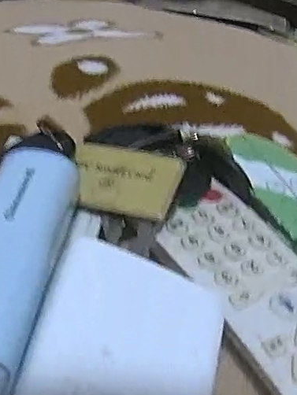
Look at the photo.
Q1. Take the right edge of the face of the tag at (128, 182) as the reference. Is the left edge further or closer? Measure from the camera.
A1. further

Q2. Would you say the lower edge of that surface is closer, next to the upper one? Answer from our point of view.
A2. yep

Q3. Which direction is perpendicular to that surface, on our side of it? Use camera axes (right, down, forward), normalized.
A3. x=-0.09, y=-0.60, z=-0.79

